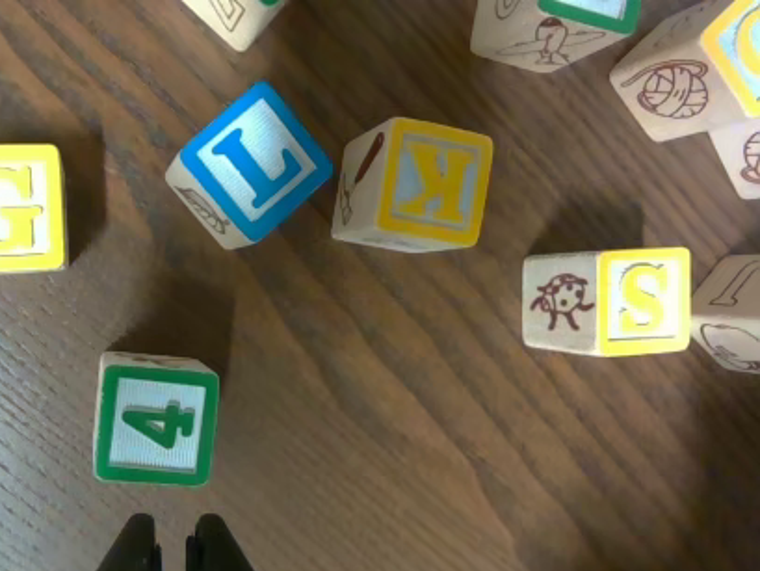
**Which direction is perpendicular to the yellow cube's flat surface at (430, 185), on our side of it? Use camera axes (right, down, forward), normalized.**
x=0.44, y=0.01, z=-0.90

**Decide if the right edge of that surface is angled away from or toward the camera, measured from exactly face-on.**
Away.

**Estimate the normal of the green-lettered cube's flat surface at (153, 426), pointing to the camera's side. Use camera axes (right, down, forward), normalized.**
x=0.45, y=-0.01, z=-0.89

